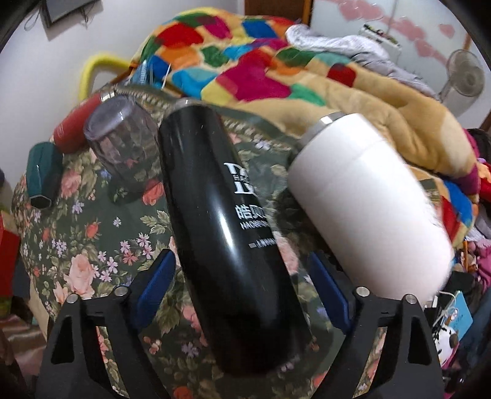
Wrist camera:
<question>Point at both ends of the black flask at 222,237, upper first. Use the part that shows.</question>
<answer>184,98 and 270,371</answer>
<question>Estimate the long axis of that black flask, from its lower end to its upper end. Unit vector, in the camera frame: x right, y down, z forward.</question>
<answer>(-0.32, -0.88, 0.36)</answer>
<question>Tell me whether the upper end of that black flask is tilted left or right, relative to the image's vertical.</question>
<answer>left</answer>
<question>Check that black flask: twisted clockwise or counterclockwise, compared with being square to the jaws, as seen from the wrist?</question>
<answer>counterclockwise</answer>
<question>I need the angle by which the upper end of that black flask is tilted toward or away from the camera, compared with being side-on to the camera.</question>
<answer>away by 24°</answer>
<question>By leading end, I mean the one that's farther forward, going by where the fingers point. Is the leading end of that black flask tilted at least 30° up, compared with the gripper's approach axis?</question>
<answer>yes</answer>
